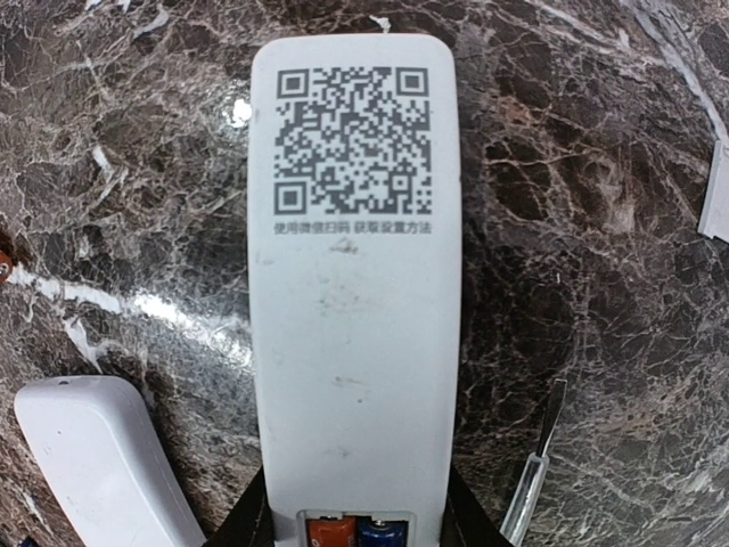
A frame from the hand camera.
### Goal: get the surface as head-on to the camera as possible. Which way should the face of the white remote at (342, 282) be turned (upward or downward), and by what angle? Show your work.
Normal (right, down, forward): x=-0.02, y=0.11, z=-0.99
Result: turn it 8 degrees upward

